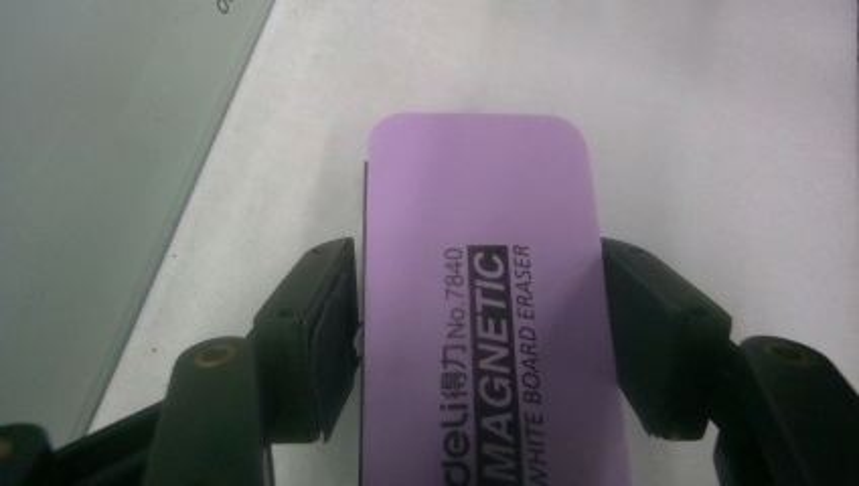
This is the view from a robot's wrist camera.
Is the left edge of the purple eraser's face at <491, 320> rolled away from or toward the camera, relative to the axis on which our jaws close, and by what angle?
Toward by 5 degrees.
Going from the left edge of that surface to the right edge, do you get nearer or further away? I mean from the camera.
Further away.
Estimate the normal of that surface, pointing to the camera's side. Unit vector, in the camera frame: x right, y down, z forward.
[0.10, -0.22, -0.97]
